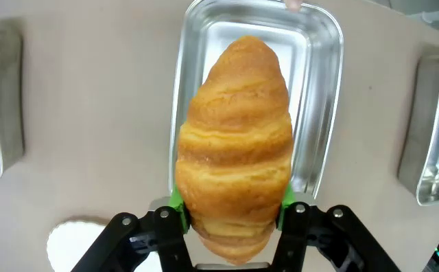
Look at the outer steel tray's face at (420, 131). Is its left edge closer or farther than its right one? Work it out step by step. Normal (right, down, forward): [-0.99, -0.11, 0.12]
Result: farther
